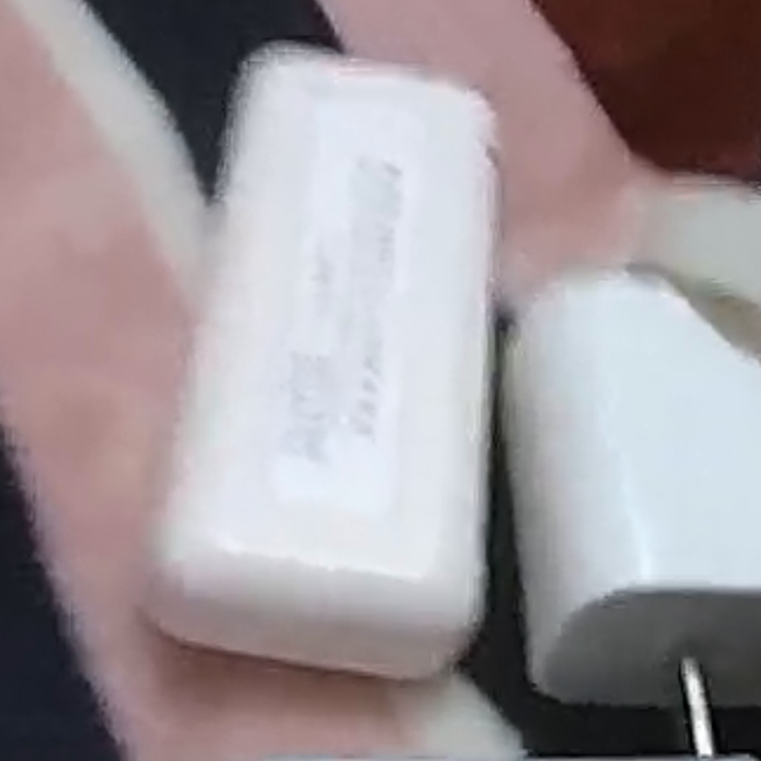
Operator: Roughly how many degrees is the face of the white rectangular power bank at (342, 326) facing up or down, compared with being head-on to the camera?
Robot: Up by 39 degrees
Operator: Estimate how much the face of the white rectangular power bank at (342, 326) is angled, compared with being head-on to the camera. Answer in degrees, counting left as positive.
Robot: -7
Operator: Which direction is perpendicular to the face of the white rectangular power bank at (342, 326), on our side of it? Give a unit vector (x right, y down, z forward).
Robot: x=0.12, y=-0.60, z=-0.79
